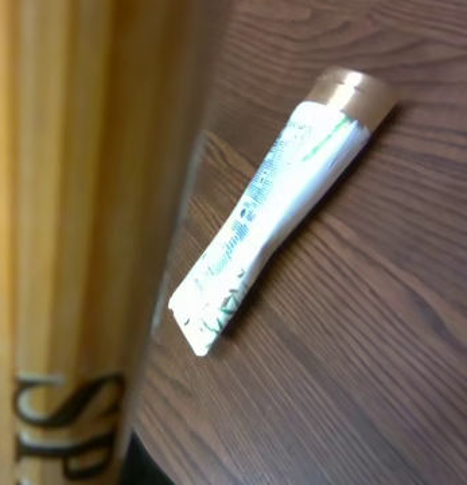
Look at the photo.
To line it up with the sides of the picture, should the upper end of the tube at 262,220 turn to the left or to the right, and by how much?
turn it left by 36°
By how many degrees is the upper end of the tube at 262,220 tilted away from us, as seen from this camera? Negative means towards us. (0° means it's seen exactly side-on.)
-6
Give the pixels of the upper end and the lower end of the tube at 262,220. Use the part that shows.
368,76 and 174,339
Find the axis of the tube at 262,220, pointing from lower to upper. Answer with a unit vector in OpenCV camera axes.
(0.55, -0.82, -0.17)
